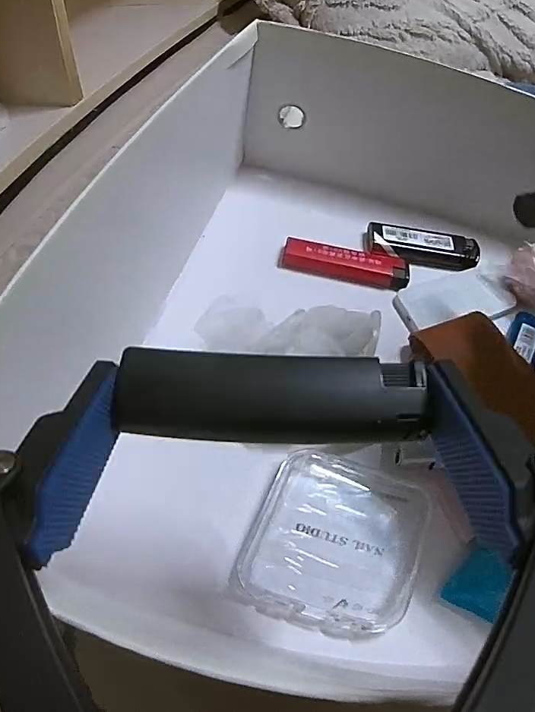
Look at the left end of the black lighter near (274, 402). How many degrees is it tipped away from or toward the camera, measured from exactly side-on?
1 degree away

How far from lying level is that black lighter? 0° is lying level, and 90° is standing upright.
4 degrees

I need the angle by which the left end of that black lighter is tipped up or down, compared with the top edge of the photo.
2 degrees up

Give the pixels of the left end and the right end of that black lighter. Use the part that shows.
(114, 389) and (434, 402)

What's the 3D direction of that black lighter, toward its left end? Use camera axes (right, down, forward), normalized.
(-1.00, -0.04, 0.03)

